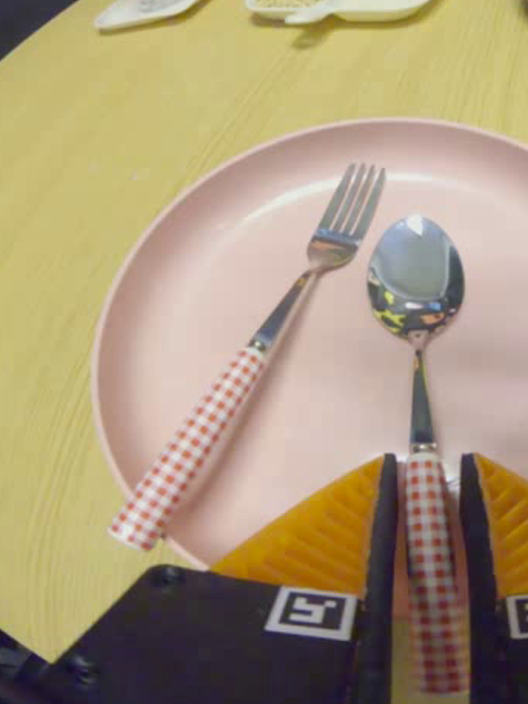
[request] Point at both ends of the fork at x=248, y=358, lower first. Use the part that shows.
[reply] x=133, y=546 and x=387, y=172
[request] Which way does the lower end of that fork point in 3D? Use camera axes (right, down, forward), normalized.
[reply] [-0.50, 0.81, -0.32]
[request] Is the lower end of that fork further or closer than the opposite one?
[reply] Closer.
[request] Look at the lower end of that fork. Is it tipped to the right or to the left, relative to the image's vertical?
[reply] To the left.
